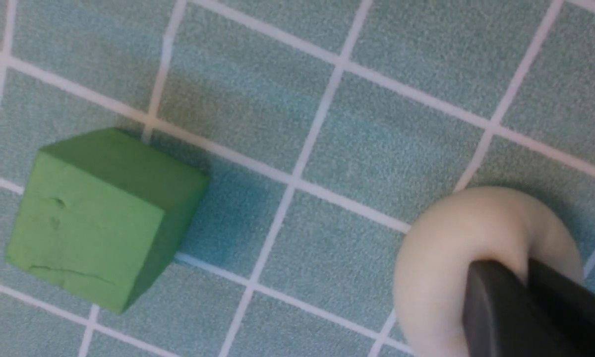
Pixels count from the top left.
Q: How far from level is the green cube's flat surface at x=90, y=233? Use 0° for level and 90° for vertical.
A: 2 degrees.
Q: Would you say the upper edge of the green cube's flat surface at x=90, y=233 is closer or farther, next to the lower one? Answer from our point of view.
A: Closer.
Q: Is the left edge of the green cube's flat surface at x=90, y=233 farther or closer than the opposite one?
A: Farther.
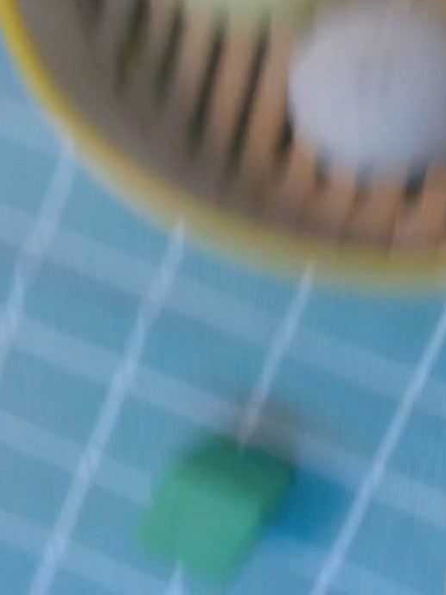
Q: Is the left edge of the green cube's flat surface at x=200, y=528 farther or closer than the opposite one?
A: Farther.
